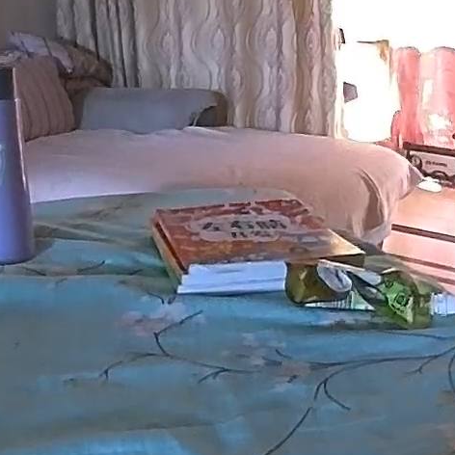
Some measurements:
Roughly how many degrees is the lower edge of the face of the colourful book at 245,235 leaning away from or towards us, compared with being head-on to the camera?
Towards by 72 degrees
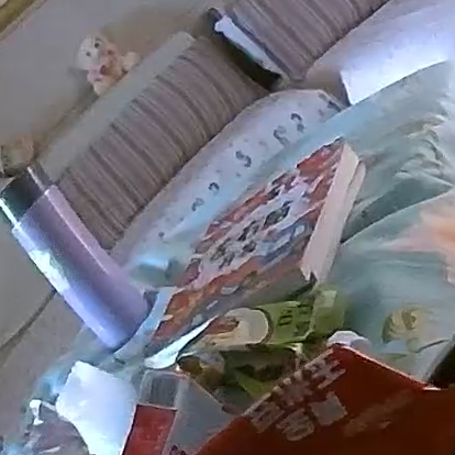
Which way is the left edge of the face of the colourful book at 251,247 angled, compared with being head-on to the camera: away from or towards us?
Away
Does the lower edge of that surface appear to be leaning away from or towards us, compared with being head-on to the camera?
Towards
